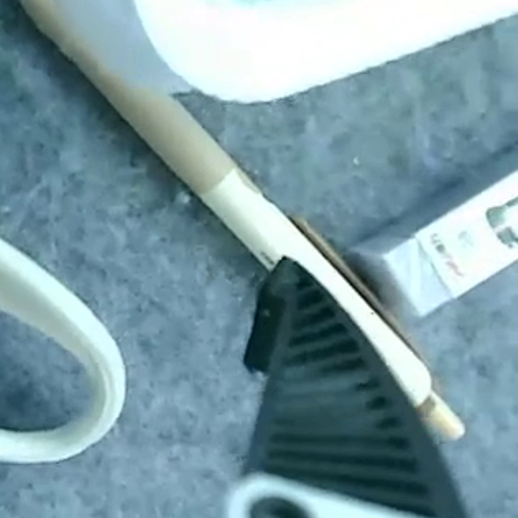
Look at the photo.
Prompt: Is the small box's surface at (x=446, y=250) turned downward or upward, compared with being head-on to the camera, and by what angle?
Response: 4 degrees down

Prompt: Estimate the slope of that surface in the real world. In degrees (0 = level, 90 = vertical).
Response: 3 degrees

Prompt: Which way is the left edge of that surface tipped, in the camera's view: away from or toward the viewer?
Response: Toward

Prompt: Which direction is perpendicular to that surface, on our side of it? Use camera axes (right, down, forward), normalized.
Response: x=0.33, y=0.08, z=-0.94

